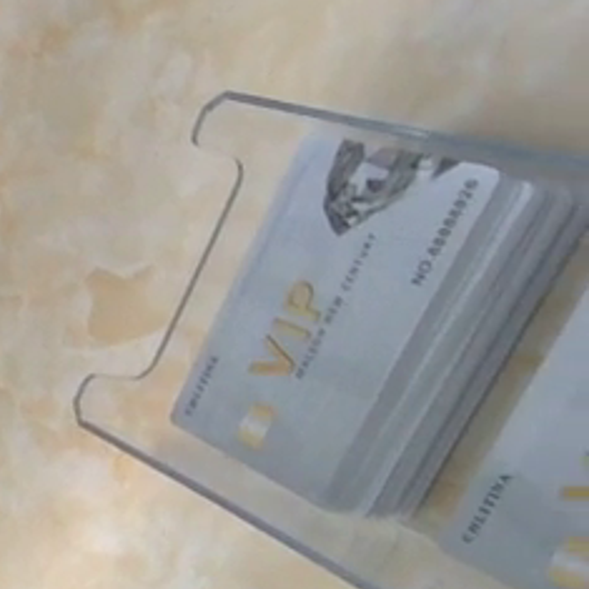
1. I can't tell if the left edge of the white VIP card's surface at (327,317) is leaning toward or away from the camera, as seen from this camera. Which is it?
away
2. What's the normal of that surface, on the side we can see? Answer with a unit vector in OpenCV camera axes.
(-0.63, -0.18, -0.76)
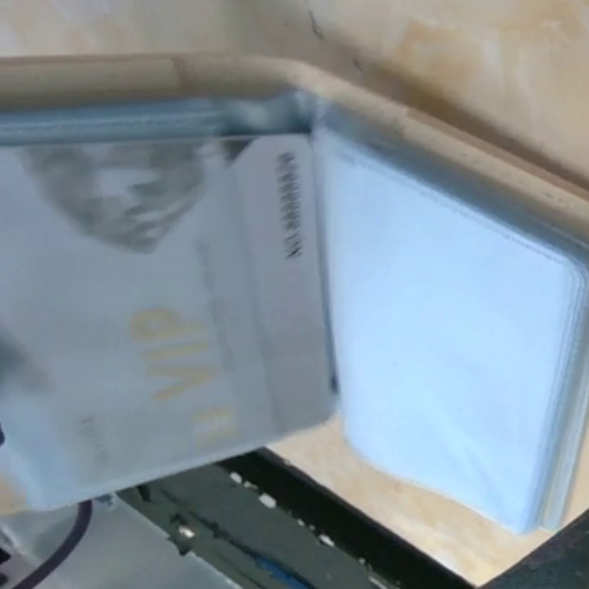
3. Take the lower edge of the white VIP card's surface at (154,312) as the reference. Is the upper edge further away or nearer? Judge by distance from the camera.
nearer
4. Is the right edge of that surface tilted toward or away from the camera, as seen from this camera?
away
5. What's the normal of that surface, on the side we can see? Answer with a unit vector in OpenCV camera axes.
(0.33, 0.54, -0.77)
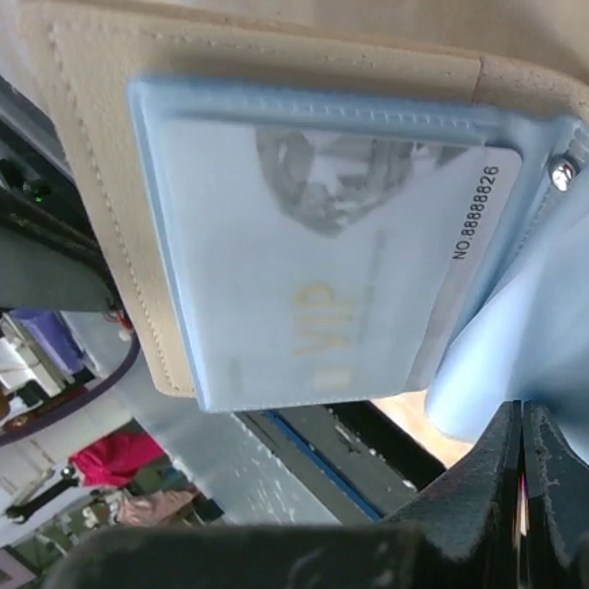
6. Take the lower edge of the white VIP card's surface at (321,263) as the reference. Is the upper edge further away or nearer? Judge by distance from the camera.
nearer
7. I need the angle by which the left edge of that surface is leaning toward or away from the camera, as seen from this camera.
4 deg toward
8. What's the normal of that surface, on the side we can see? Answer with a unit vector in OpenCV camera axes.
(0.03, 0.78, -0.63)
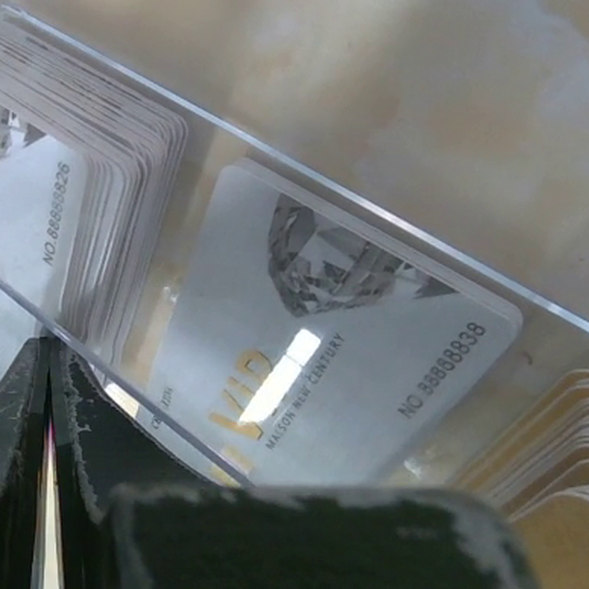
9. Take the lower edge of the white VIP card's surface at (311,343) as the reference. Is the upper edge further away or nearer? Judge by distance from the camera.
nearer
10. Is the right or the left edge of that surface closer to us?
right
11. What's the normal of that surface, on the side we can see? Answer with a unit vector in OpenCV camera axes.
(-0.44, 0.45, -0.77)
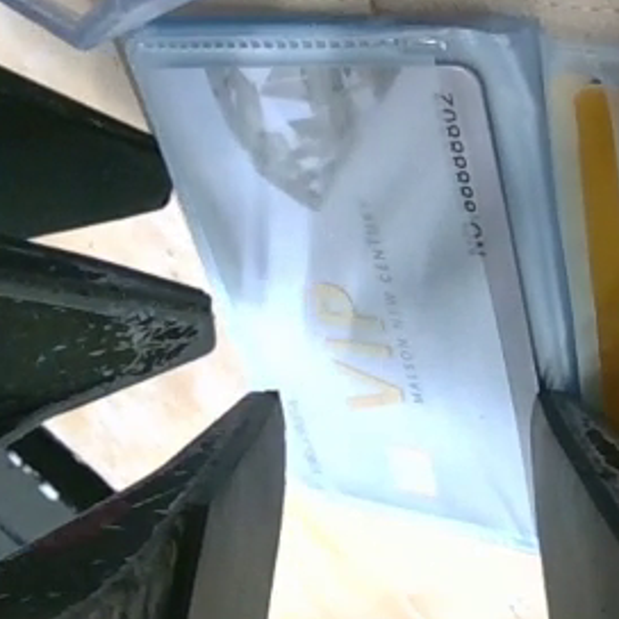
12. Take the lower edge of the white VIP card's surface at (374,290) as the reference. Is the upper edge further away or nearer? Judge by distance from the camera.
nearer
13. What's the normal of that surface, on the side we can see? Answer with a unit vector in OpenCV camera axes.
(-0.59, 0.58, -0.57)
